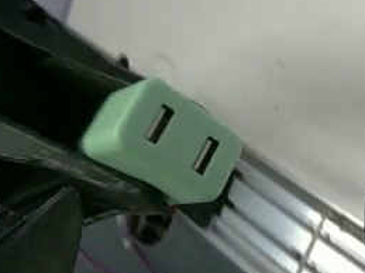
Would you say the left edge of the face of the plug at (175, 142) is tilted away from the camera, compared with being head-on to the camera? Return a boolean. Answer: False
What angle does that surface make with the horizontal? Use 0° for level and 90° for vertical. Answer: 71°
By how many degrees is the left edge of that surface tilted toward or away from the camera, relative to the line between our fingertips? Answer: 28° toward the camera
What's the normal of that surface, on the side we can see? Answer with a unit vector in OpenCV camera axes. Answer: x=0.37, y=-0.02, z=-0.93
